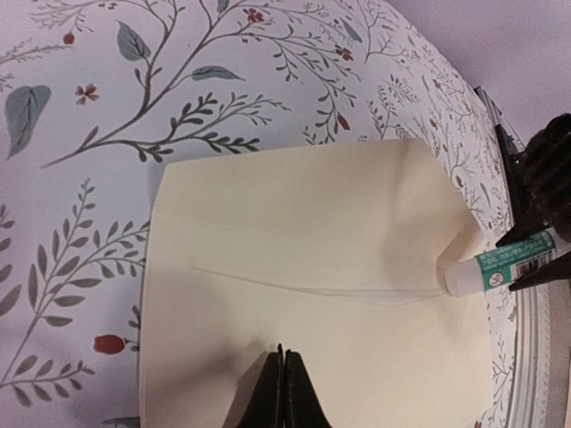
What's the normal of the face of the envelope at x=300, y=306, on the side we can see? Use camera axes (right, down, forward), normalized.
(0.49, -0.33, -0.81)
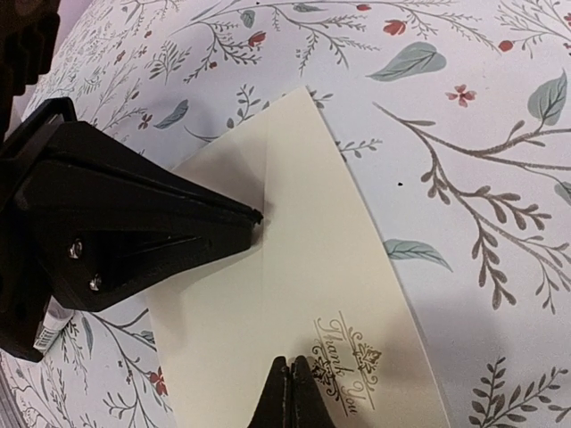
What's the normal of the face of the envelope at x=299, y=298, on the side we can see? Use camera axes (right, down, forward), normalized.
(-0.41, -0.27, -0.87)
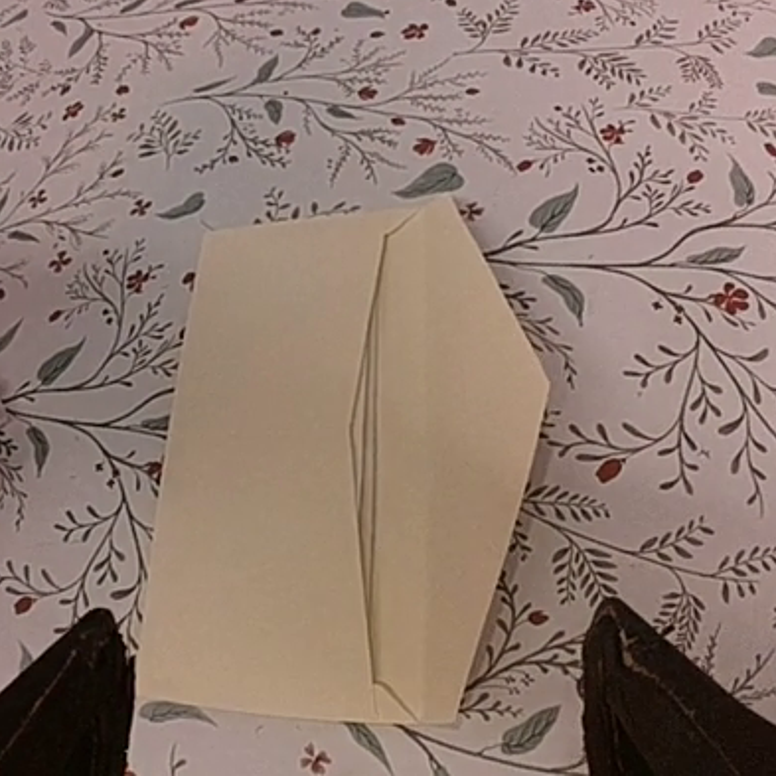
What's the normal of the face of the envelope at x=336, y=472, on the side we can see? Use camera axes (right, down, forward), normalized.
(-0.16, -0.40, -0.90)
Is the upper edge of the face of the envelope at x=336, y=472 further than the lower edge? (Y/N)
Y
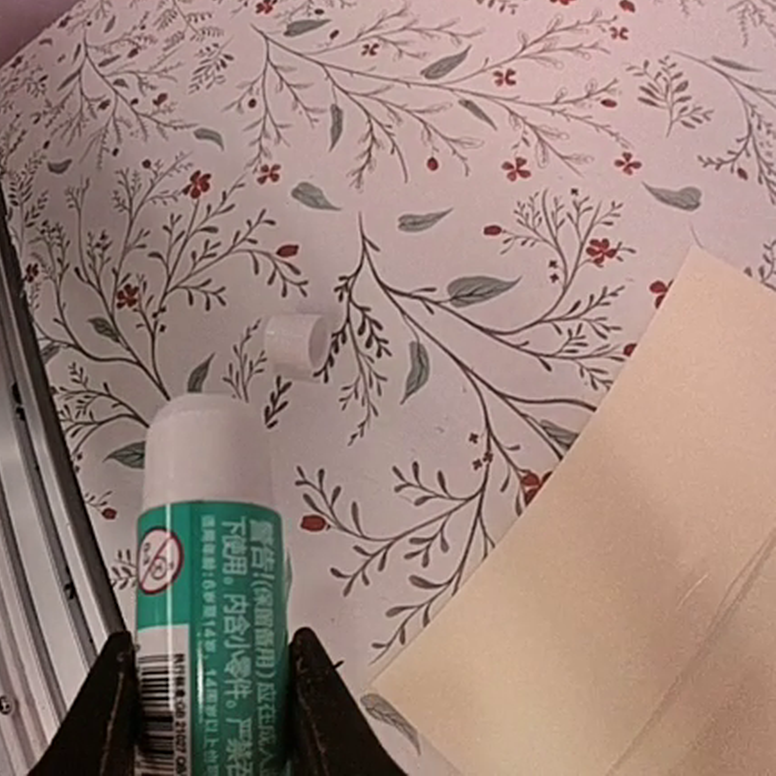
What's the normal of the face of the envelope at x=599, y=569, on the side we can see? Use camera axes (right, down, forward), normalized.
(-0.22, -0.33, -0.92)
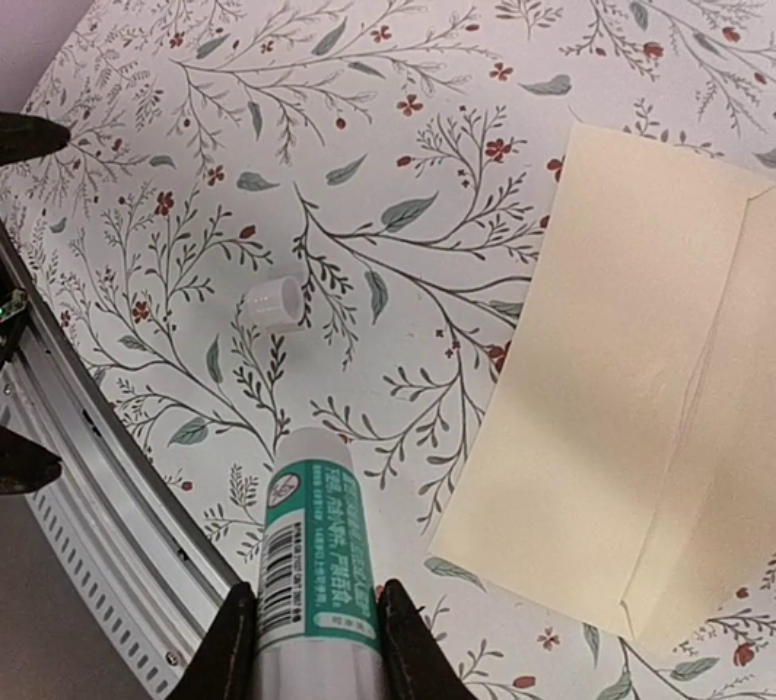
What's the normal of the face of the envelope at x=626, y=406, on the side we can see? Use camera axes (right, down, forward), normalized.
(-0.31, -0.13, -0.94)
